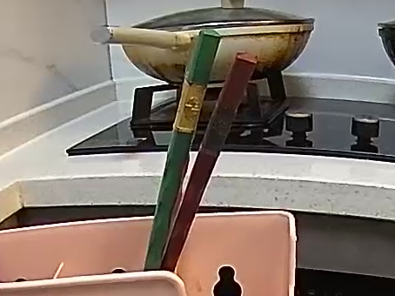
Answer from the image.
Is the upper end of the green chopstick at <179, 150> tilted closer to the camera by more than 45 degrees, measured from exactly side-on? nope
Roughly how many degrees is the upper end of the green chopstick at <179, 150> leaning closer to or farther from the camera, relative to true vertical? 5 degrees closer to the camera
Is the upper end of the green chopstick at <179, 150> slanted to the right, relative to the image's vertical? yep
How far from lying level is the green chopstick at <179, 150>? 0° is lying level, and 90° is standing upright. 73 degrees
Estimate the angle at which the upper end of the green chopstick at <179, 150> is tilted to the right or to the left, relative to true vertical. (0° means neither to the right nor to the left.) 16 degrees to the right
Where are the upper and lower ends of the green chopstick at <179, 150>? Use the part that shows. <209, 31> and <152, 271>
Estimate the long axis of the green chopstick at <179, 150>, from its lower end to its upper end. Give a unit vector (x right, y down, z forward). (0.22, -0.92, -0.32)
